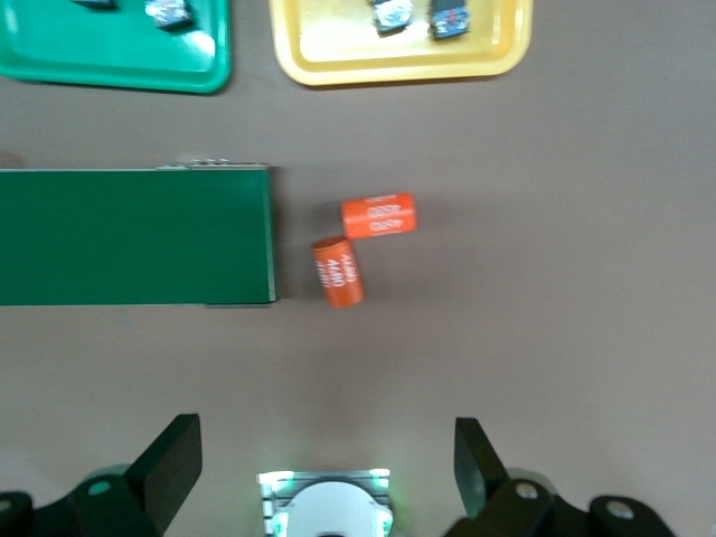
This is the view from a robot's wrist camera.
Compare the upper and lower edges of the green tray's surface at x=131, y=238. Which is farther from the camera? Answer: lower
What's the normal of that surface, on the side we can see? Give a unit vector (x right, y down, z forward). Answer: (0.04, 0.32, -0.95)
